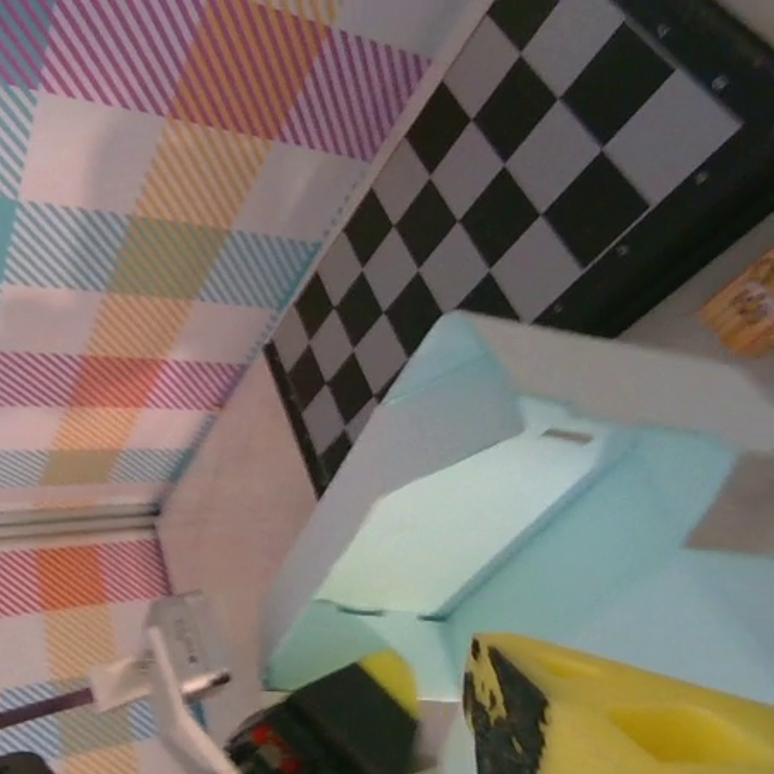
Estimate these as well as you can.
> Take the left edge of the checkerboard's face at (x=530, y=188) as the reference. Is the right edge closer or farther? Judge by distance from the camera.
Closer
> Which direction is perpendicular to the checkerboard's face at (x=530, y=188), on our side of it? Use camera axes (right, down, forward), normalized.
[-0.76, -0.01, -0.65]
